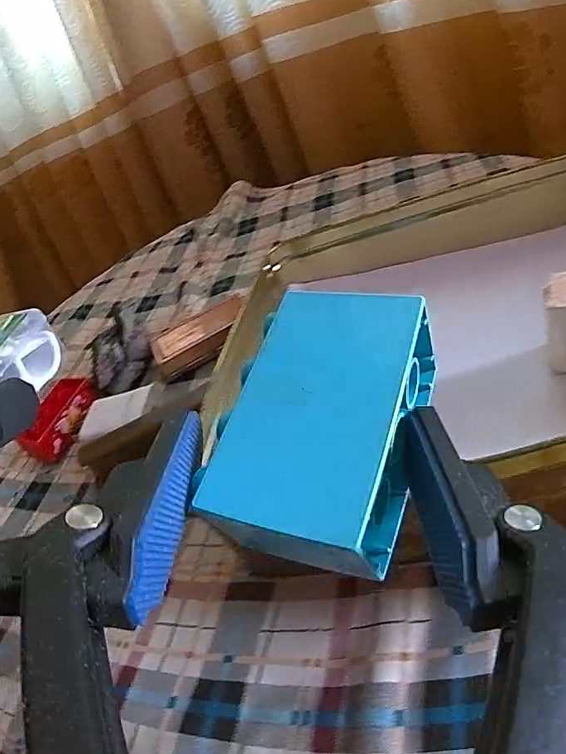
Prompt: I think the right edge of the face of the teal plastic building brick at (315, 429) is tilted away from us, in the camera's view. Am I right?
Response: No.

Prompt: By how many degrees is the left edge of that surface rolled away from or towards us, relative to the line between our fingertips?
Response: Away by 16°.

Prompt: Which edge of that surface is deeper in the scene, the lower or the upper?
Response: Upper.

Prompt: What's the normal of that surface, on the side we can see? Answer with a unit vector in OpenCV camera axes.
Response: x=-0.29, y=-0.56, z=-0.77

